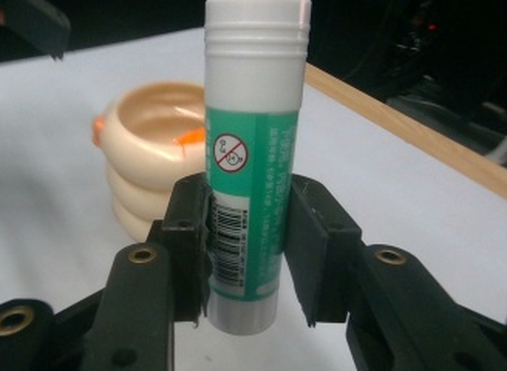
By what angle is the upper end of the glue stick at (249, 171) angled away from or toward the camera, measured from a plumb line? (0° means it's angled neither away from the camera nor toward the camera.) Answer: away from the camera by 22°
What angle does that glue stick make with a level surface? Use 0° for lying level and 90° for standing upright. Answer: 67°
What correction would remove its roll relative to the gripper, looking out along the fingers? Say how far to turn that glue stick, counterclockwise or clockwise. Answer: 0°
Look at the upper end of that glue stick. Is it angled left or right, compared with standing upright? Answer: left
